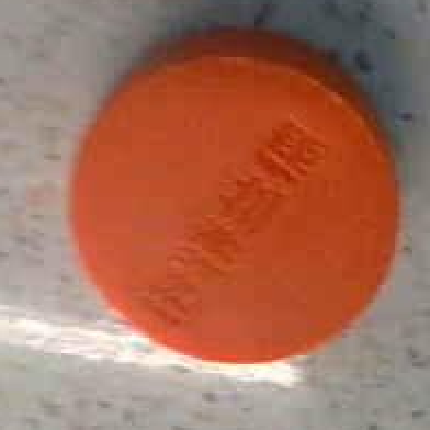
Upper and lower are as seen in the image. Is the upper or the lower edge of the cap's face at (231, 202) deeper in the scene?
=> Lower
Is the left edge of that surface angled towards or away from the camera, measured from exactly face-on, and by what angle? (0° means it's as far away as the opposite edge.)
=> 4 degrees away
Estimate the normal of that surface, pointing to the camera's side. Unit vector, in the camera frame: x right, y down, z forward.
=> x=-0.08, y=0.38, z=-0.92
